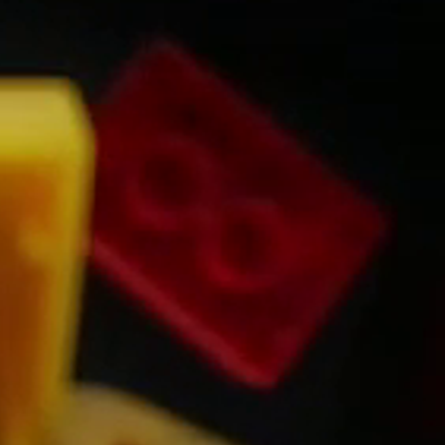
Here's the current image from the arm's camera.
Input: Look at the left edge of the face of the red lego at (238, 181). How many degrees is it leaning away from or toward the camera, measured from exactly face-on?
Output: Toward by 5 degrees
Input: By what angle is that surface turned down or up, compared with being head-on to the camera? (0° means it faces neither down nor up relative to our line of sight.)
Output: Down by 2 degrees
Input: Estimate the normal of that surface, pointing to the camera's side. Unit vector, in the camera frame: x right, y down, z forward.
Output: (0.07, 0.06, -1.00)
